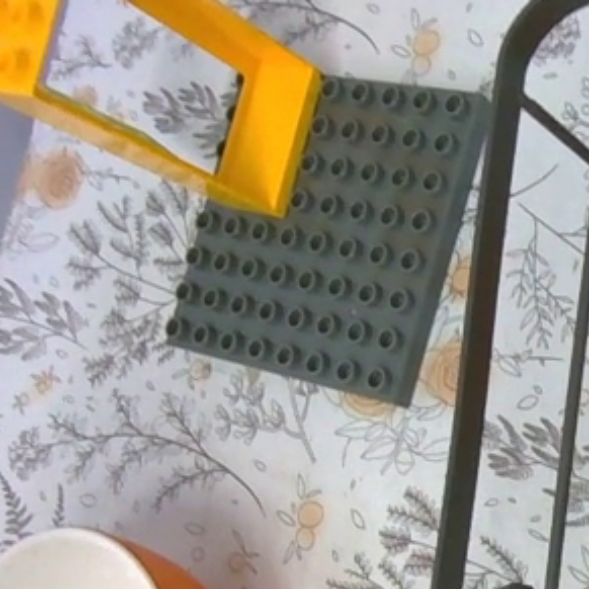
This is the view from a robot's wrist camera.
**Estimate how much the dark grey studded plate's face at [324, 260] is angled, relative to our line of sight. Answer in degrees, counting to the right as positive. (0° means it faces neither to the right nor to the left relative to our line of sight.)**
-45

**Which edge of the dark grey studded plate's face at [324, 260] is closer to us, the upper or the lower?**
lower

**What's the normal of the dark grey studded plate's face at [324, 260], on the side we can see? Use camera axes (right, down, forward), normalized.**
[-0.69, -0.27, -0.67]

